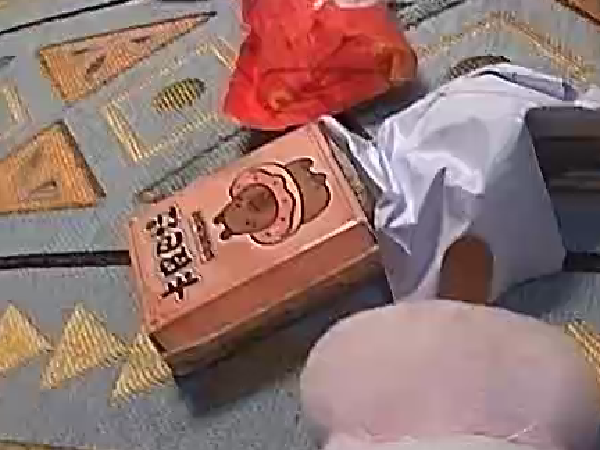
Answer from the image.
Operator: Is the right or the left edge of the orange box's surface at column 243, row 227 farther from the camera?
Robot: the left edge
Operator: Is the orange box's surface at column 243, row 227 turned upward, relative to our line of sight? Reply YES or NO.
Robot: YES
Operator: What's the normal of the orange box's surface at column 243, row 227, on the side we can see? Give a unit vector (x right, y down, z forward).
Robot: x=-0.36, y=-0.61, z=-0.71
